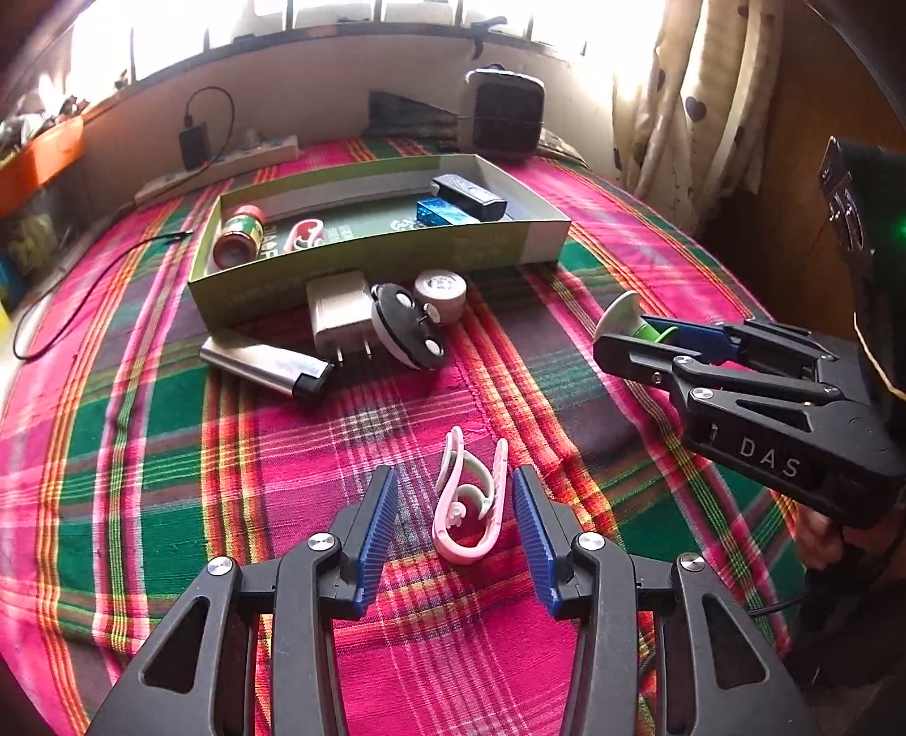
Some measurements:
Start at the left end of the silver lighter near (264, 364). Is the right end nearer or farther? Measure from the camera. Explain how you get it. Ends: right (327, 385); left (202, 343)
Axis, left to right (right, down, forward): x=0.96, y=0.27, z=-0.11
Result: nearer
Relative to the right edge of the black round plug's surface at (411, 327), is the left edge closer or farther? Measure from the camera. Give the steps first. Normal (right, down, forward): x=0.75, y=-0.49, z=-0.45
Result: closer
